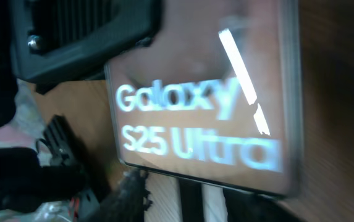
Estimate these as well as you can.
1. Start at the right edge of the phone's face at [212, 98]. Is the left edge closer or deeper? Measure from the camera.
Deeper.
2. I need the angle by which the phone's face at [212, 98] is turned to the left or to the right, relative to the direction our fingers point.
To the left by 30 degrees.
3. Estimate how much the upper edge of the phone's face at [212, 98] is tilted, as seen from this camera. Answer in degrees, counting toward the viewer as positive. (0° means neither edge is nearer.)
5
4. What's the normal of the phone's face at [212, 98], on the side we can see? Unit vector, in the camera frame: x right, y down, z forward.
[-0.49, 0.14, -0.86]
